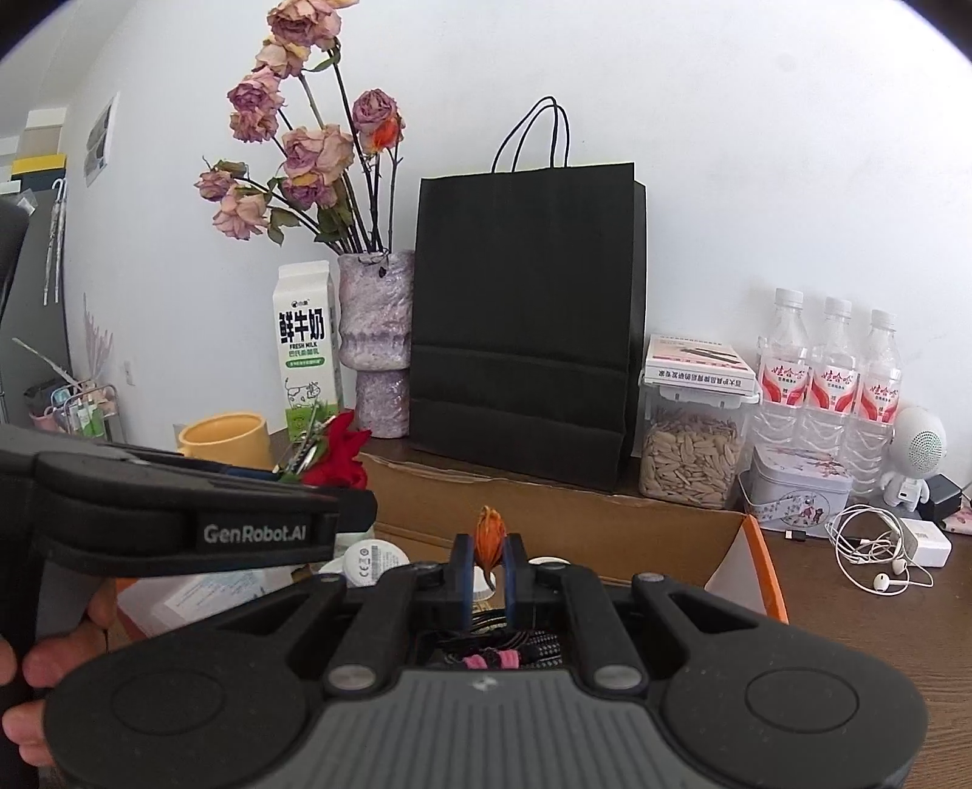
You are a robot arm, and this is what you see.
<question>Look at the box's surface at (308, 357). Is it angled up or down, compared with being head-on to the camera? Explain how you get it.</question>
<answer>Normal (right, down, forward): x=0.20, y=0.24, z=-0.95
Result: down</answer>
